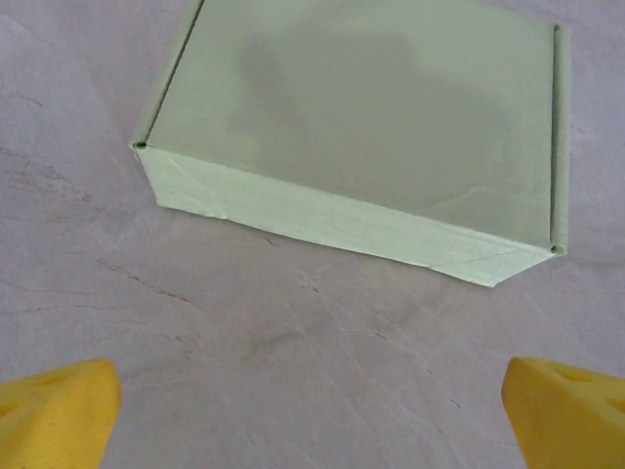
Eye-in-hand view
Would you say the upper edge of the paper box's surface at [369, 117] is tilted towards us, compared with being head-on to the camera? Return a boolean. false
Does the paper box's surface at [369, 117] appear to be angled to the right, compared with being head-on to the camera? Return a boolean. true
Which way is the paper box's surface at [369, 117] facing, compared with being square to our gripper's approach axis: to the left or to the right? right
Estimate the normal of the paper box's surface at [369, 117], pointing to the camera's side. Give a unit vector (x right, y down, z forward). [0.14, -0.28, -0.95]
